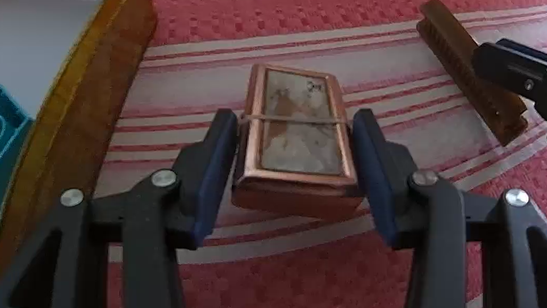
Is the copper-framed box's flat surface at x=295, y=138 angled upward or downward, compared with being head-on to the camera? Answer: Upward
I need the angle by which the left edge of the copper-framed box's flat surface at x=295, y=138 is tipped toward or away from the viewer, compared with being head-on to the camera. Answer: 6° toward the viewer
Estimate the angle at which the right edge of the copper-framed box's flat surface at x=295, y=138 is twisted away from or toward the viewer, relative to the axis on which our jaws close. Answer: 5° away from the viewer
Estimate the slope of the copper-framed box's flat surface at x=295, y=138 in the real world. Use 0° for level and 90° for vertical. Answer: 4°
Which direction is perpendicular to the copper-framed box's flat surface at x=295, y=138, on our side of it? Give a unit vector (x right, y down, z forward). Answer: (0.04, -0.46, -0.89)
